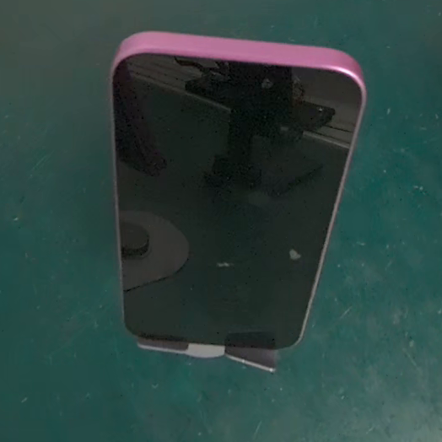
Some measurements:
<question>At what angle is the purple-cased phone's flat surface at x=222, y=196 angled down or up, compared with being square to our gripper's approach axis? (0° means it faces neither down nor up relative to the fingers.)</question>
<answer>down by 5 degrees</answer>
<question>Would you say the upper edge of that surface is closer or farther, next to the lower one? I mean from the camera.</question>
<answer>closer</answer>
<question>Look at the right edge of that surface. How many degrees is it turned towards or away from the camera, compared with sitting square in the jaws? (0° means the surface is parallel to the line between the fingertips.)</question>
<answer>towards by 6 degrees</answer>
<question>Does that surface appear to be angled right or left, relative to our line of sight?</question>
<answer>left</answer>
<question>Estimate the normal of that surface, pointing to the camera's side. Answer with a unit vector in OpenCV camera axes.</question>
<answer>[-0.15, 0.81, -0.56]</answer>
